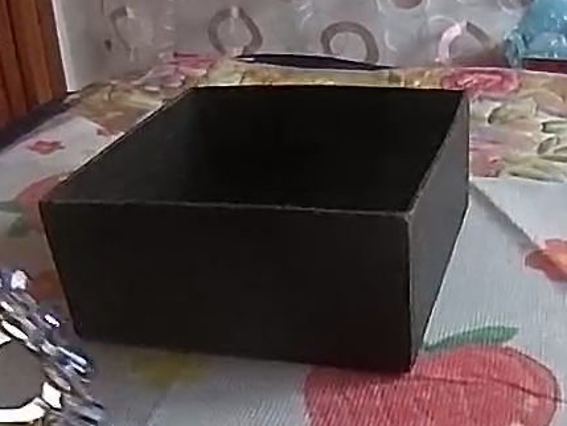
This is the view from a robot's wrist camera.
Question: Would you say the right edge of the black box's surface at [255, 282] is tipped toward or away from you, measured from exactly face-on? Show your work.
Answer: Normal (right, down, forward): [-0.31, 0.43, -0.85]
Result: toward me

